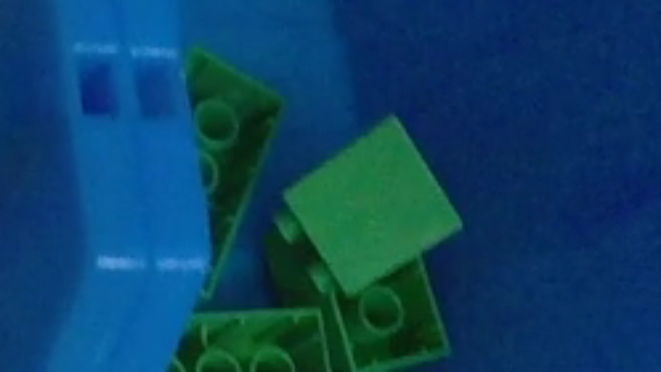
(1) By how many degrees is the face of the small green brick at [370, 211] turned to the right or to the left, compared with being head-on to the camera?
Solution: 12° to the right.
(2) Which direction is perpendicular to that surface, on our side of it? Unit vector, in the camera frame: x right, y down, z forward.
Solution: [0.17, -0.14, -0.97]
